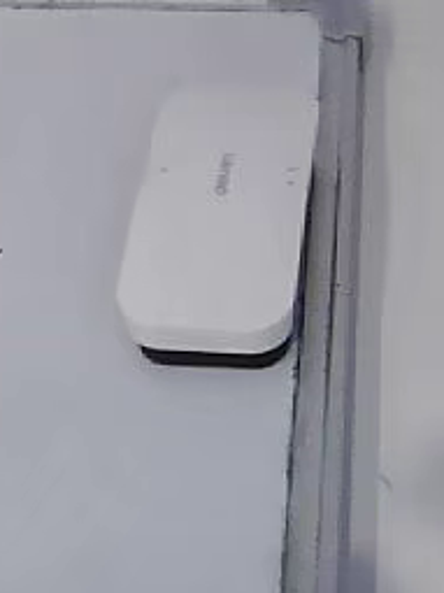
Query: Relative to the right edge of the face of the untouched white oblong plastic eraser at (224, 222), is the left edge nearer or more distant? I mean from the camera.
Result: more distant
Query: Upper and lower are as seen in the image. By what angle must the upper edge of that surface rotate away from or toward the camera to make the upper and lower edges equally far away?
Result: turn it toward the camera by 48°
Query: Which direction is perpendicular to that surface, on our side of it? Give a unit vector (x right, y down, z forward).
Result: x=-0.12, y=-0.70, z=-0.71
